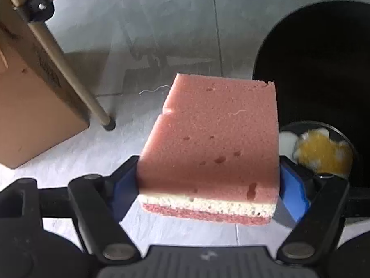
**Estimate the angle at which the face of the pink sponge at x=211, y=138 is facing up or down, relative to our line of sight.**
up by 48°

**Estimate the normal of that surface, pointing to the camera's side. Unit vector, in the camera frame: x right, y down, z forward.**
(-0.05, -0.74, -0.67)

